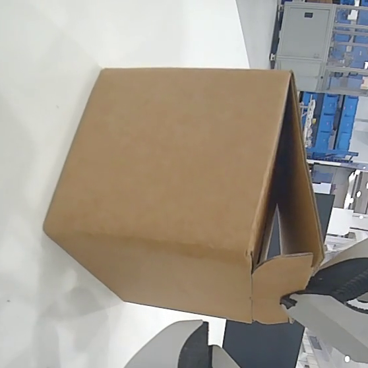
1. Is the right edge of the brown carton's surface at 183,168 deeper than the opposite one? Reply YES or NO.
NO
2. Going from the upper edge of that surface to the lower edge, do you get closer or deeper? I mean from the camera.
closer
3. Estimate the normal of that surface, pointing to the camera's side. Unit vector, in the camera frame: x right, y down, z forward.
(-0.18, -0.60, -0.78)
